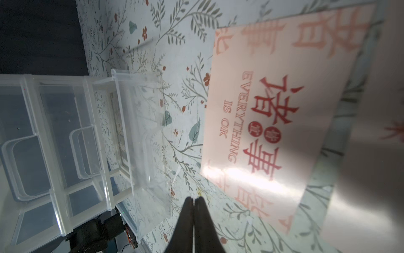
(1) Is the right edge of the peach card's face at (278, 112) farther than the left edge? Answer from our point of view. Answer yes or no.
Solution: no
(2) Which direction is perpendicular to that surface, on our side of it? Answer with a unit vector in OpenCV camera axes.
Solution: (-0.68, 0.19, -0.71)
